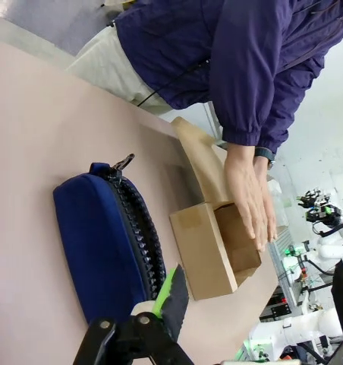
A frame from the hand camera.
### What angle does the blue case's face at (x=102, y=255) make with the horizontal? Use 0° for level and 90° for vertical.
76°.

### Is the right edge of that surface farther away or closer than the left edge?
Closer.

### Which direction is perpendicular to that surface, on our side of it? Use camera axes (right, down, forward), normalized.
[-0.29, -0.08, -0.95]

